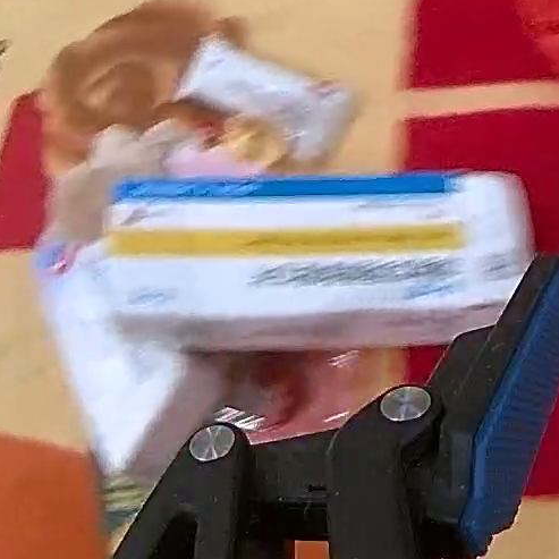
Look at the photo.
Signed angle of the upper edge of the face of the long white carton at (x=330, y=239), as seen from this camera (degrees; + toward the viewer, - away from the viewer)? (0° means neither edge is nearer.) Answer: -29
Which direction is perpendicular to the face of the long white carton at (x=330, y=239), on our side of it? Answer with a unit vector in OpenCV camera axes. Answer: (-0.09, -0.43, -0.90)
